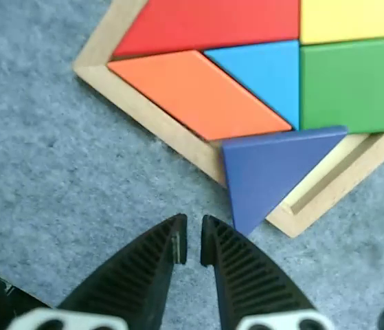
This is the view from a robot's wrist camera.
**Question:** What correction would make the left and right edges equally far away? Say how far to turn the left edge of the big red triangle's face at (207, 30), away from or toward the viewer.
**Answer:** turn it toward the viewer by 2 degrees

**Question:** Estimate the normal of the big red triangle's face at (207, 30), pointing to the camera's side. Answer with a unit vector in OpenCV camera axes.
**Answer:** x=-0.09, y=0.34, z=-0.94

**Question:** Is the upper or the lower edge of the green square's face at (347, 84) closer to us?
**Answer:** upper

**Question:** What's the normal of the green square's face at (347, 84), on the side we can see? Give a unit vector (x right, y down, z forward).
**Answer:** x=-0.06, y=0.36, z=-0.93

